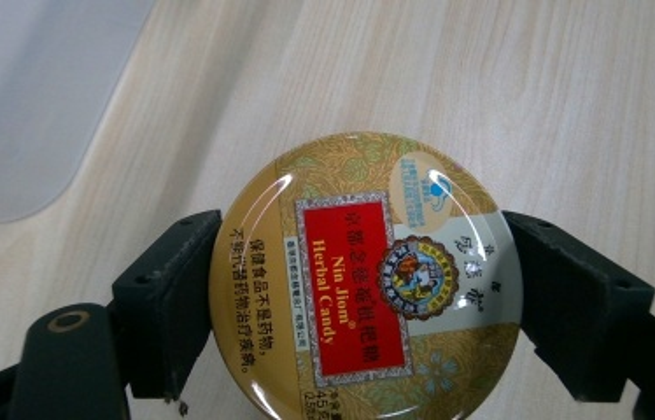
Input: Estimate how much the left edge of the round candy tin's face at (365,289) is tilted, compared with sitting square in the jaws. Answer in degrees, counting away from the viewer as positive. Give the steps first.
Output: Normal (right, down, forward): [0.02, -0.11, -0.99]
Line between the fingertips: [1.00, 0.00, 0.00]
Result: -1
